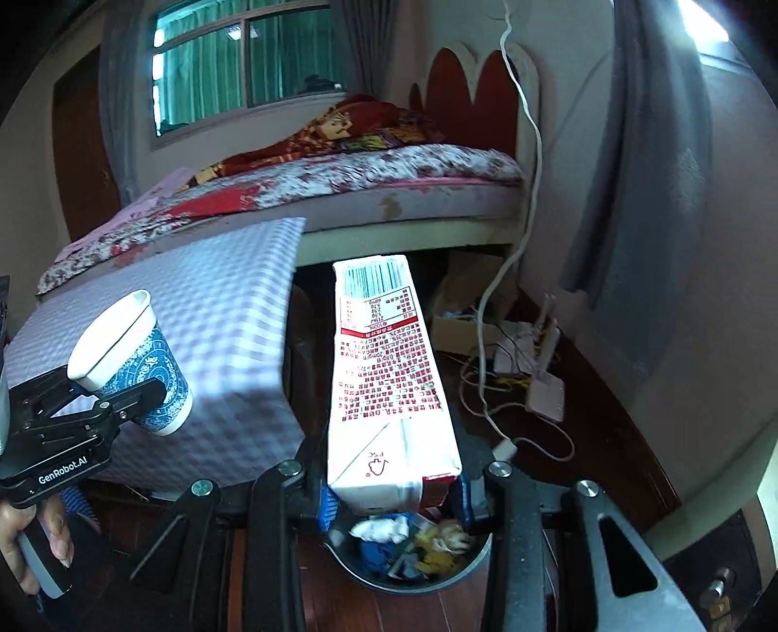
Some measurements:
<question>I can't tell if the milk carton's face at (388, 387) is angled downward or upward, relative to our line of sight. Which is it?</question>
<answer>Up.</answer>
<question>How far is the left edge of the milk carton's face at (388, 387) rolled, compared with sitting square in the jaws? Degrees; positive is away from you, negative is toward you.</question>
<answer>8</answer>
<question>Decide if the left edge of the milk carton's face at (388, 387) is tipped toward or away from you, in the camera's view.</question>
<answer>Away.</answer>
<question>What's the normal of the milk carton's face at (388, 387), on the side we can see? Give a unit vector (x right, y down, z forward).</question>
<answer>(-0.15, -0.72, -0.68)</answer>
